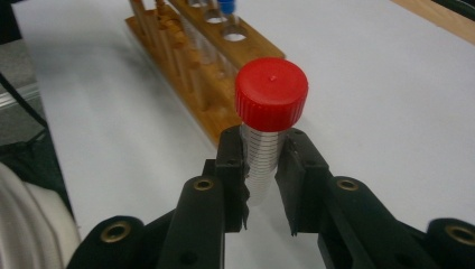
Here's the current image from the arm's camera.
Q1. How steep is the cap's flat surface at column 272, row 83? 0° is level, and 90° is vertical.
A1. 4 deg

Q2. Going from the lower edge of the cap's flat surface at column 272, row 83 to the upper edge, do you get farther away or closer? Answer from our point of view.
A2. farther away

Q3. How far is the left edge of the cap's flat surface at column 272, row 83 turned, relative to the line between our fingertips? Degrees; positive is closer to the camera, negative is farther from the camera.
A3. 2

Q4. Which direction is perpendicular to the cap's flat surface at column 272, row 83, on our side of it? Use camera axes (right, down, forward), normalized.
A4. (0.04, -0.48, -0.87)

